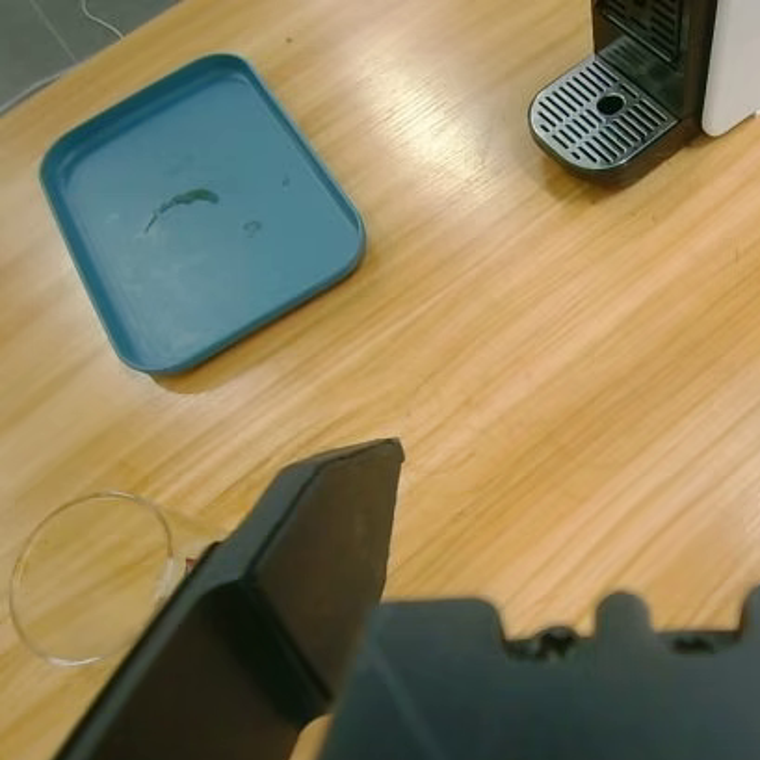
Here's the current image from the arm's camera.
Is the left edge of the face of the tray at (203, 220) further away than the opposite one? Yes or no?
yes
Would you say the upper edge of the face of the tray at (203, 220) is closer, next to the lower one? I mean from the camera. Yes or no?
no
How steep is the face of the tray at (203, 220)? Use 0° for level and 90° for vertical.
0 degrees
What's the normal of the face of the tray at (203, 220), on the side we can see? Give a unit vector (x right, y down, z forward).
x=-0.37, y=-0.43, z=-0.82
